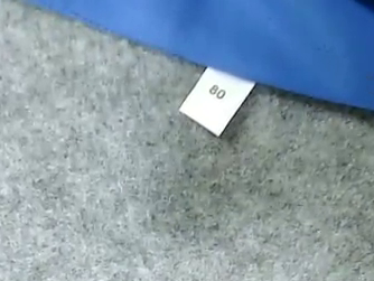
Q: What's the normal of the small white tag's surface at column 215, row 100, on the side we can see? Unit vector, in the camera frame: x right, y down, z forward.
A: x=0.07, y=0.07, z=-0.99
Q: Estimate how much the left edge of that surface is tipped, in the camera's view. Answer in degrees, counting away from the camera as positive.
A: -7
